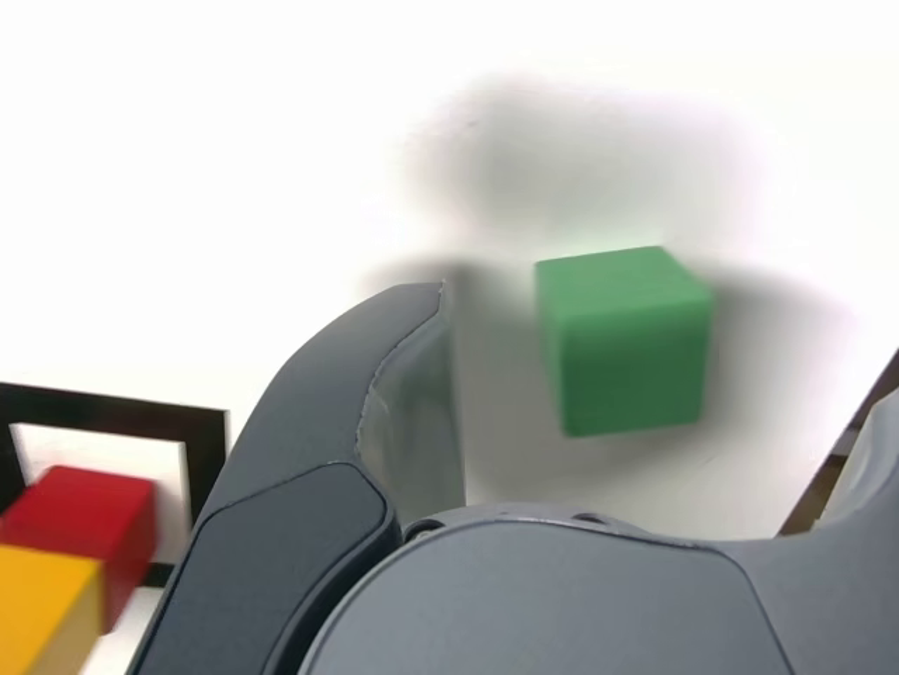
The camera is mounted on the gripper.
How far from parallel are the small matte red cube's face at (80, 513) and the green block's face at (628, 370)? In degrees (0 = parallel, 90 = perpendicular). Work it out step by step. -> Normal (right, down, forward): (0.24, -0.87, -0.43)
Other normal: (0.03, 0.44, -0.90)
Result: 89 deg
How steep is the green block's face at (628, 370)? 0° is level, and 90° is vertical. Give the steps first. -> Normal (right, down, forward): (0.03, 0.44, -0.90)
Up: (0.01, 0.48, -0.88)
Result: 3 deg
